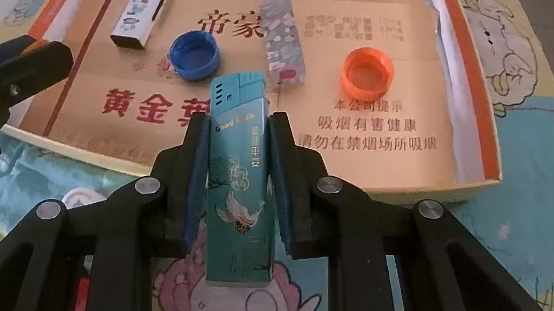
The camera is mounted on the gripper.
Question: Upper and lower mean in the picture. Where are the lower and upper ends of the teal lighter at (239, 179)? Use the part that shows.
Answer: (240, 285) and (238, 72)

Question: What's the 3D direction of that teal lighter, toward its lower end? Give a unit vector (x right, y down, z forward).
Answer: [0.05, 0.97, -0.23]

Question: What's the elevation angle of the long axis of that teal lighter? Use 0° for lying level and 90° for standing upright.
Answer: 8°

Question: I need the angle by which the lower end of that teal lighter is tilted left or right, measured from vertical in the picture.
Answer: 0°

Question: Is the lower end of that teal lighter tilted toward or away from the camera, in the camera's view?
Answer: Toward

